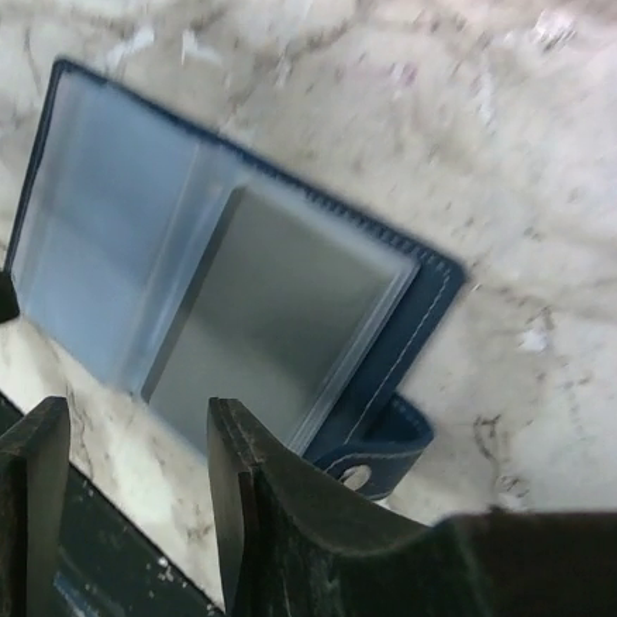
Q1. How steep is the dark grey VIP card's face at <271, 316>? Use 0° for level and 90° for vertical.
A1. 2°

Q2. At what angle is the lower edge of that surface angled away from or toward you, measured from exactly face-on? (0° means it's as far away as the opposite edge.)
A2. away from me by 11°

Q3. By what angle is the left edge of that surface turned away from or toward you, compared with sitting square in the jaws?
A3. away from me by 35°

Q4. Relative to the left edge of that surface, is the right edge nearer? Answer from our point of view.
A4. yes

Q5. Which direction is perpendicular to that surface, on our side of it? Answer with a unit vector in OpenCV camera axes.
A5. (-0.37, 0.16, -0.92)

